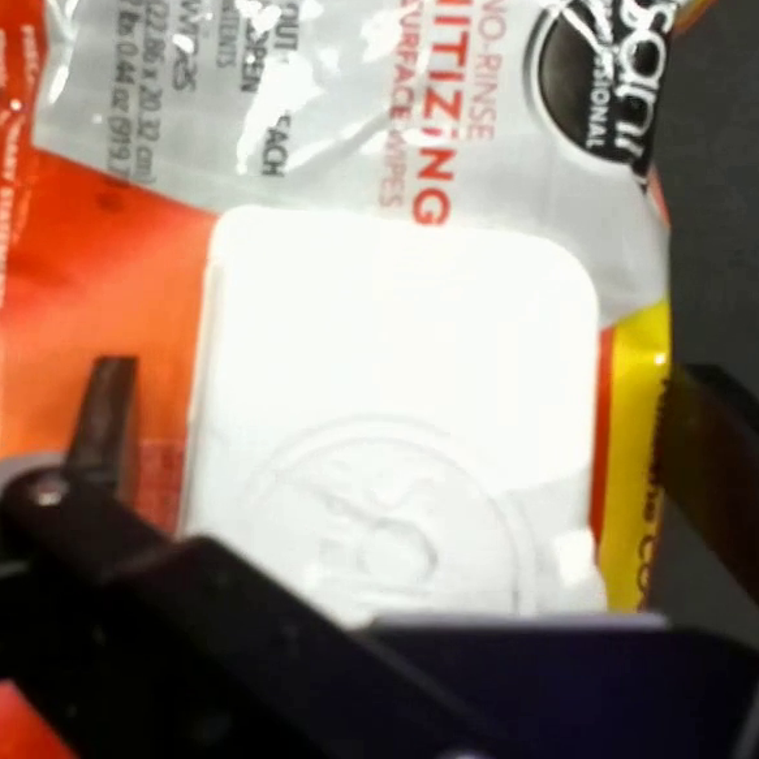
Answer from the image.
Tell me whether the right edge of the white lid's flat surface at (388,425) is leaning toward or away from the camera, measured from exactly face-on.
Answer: away
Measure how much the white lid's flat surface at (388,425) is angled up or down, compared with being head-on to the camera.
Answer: down by 3 degrees
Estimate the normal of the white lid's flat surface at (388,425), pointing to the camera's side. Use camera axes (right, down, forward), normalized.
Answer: x=0.14, y=0.01, z=-0.99
